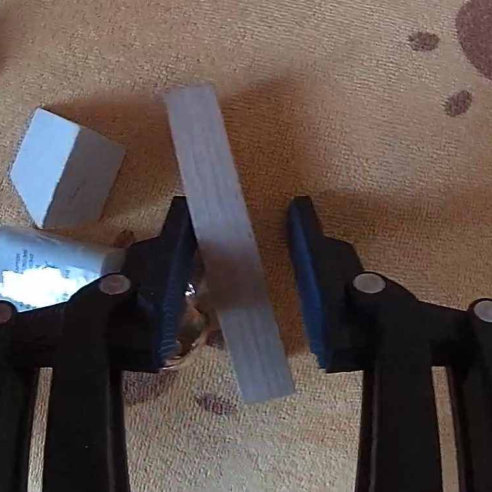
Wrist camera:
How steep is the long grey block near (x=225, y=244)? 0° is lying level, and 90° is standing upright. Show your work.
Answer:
Ends: lower (x=270, y=400); upper (x=186, y=85)
Axis, upper to lower (right, down, forward): x=0.25, y=0.96, z=0.08
Up: x=-0.05, y=0.09, z=-0.99
Result: 0°
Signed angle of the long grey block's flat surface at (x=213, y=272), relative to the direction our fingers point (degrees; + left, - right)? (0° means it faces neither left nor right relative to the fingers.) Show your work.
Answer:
Normal (right, down, forward): x=0.00, y=0.07, z=-1.00
Fingers: x=0.00, y=-0.57, z=0.82
Result: 0
